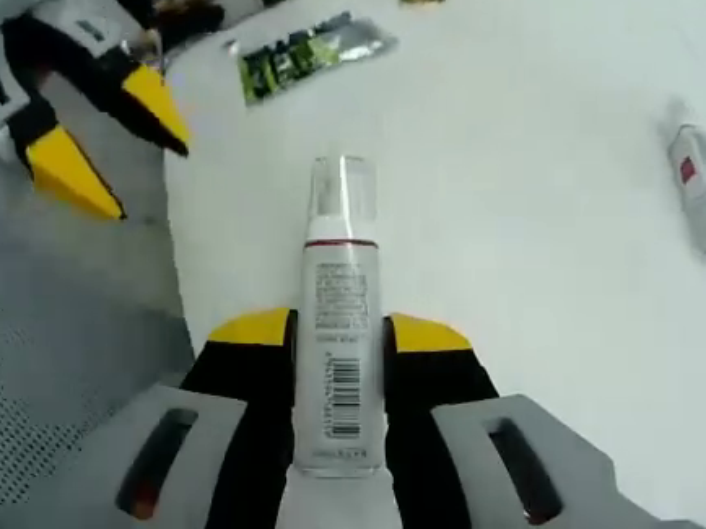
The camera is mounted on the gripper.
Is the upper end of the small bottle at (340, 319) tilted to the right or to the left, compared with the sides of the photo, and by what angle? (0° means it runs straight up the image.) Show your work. Ends: upper (344, 157); lower (334, 476)
Result: 2 degrees right.
